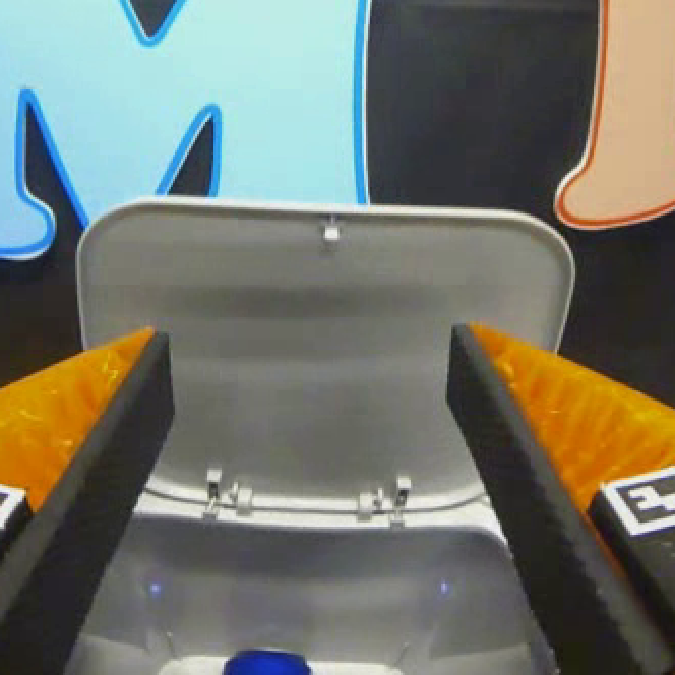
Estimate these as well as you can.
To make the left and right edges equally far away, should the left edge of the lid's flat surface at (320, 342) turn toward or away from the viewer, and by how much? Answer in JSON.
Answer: {"turn": "toward", "degrees": 1}
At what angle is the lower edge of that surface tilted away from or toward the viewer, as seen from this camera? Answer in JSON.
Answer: {"direction": "away", "degrees": 38}
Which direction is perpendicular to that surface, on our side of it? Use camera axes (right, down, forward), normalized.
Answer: x=0.00, y=0.60, z=-0.80
